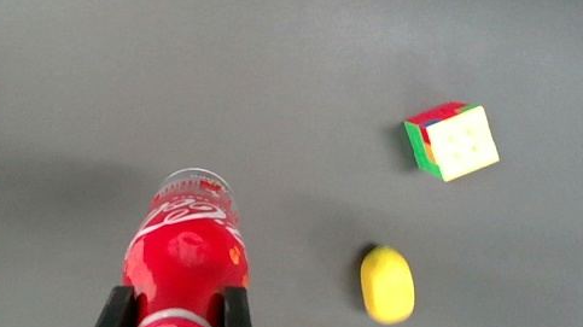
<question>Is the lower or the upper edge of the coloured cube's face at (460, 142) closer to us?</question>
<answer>the upper edge</answer>
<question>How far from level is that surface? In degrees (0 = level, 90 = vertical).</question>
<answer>1 degree</answer>
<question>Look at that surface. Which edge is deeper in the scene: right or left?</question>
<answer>the right edge</answer>
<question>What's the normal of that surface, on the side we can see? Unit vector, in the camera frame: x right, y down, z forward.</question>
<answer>[0.20, 0.20, -0.96]</answer>
